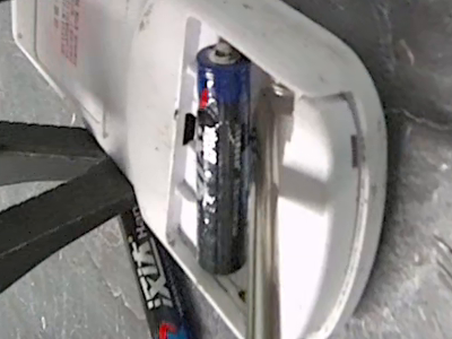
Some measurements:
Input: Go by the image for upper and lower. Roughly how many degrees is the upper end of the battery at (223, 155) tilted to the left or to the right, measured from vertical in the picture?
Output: 0 deg.
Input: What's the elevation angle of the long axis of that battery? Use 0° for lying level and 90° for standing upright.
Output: 7 deg.
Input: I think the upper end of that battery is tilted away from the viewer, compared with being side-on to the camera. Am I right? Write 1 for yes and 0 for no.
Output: 0
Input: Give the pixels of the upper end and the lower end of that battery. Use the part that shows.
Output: (223, 42) and (223, 274)
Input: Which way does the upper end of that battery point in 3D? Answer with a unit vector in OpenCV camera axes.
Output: x=0.00, y=-0.83, z=-0.55
